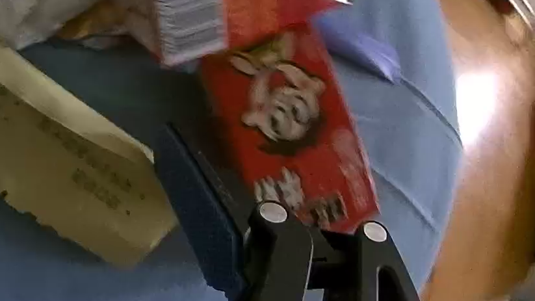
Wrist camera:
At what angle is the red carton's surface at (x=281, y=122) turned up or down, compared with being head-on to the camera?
3 degrees down.
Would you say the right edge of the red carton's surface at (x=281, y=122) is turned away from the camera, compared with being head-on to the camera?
Yep.
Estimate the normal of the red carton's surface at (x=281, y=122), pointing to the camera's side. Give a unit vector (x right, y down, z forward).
x=0.23, y=0.12, z=-0.97
